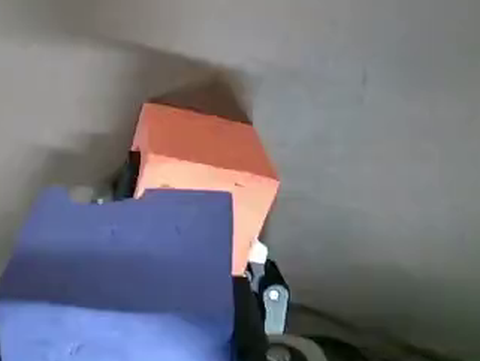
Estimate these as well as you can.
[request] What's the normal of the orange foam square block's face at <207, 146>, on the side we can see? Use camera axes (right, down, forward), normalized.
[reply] (0.26, -0.89, -0.37)
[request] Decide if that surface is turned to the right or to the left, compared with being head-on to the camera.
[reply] Right.
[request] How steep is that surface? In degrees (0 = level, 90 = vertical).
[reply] 85°.
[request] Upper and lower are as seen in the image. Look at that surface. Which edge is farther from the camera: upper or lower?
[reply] Upper.
